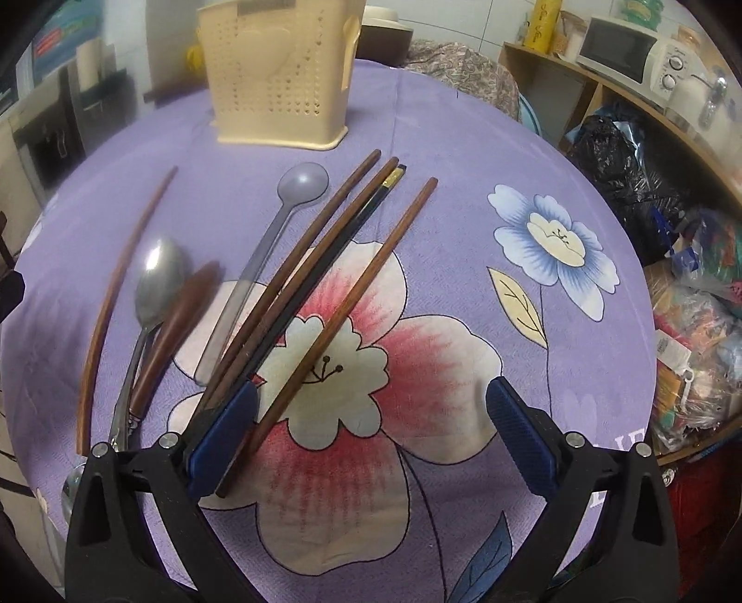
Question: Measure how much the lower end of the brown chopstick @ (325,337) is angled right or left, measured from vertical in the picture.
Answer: left by 34 deg

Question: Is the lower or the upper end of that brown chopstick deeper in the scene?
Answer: the upper end

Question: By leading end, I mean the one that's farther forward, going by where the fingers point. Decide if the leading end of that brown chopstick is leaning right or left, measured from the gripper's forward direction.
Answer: right

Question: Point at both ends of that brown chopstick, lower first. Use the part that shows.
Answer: (219,496) and (437,179)

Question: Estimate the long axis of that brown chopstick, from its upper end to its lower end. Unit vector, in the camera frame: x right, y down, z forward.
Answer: (-0.46, 0.72, -0.52)

